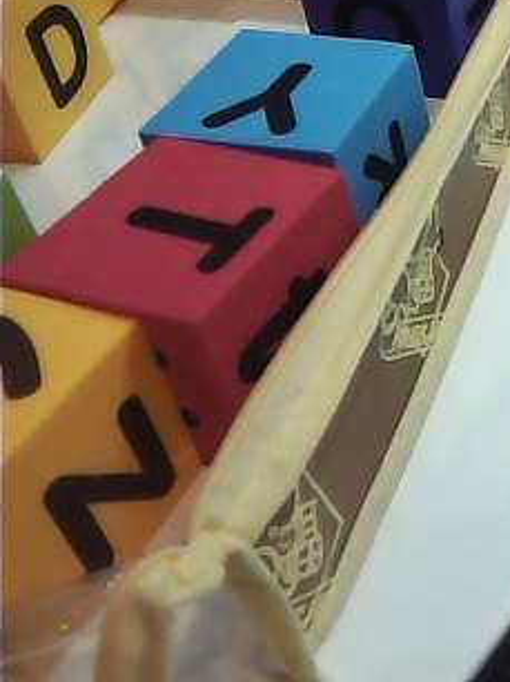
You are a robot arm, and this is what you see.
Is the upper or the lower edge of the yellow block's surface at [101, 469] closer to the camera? Upper.
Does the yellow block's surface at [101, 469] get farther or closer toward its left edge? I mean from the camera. Closer.
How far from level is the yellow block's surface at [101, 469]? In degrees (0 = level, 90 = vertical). 88°.
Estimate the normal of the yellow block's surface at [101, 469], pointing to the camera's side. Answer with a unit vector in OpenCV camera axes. (0.80, 0.22, -0.56)
